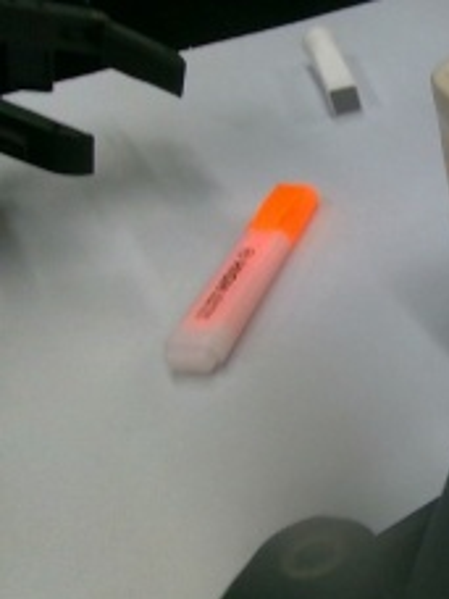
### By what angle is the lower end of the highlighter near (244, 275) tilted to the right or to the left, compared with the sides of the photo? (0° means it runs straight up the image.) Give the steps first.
Ends: lower (180, 373); upper (304, 184)
Result: left by 33 deg

